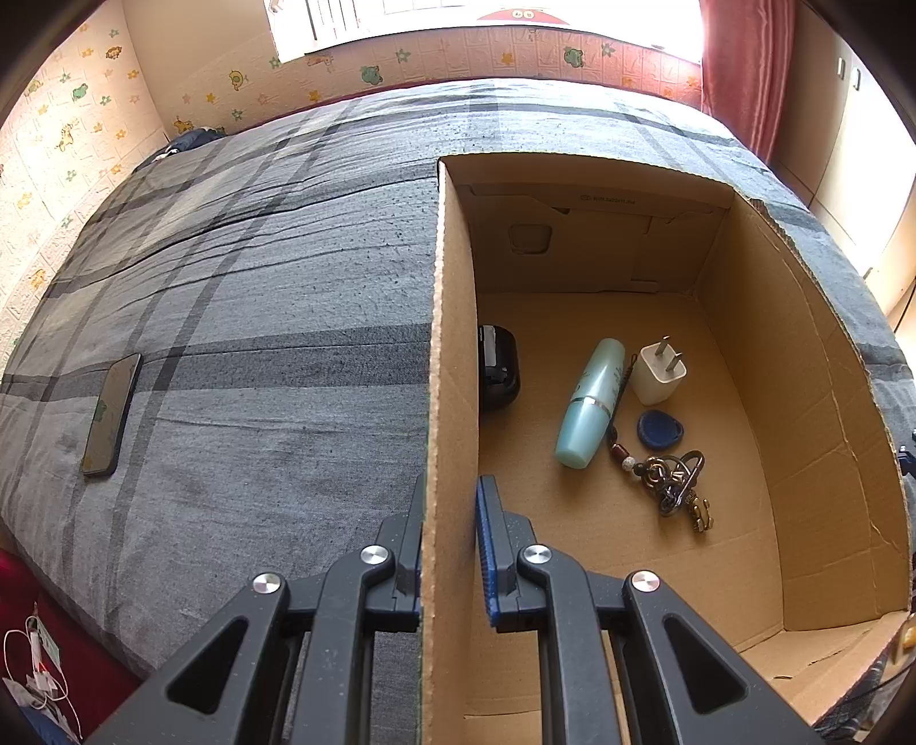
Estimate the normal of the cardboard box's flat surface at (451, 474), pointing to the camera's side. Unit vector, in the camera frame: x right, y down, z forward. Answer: [0.95, -0.16, -0.25]
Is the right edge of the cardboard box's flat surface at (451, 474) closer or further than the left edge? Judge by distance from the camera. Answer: further
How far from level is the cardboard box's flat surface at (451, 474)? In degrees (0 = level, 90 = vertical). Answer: 77°
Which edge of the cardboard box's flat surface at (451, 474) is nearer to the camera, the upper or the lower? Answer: lower
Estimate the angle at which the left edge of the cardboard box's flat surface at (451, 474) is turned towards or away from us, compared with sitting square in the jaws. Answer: 71° towards
